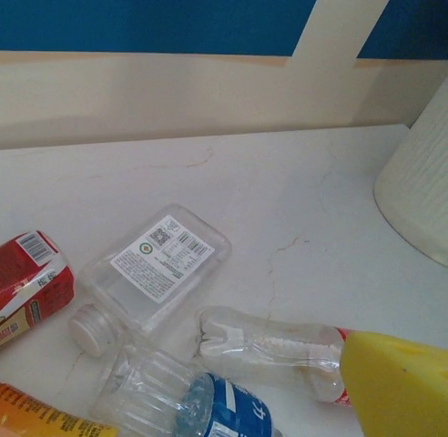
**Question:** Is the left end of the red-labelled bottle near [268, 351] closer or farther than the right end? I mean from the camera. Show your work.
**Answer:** Ends: left [194, 333]; right [352, 373]
Axis, right to left (right, down, forward): (-0.94, -0.26, -0.20)
Result: closer

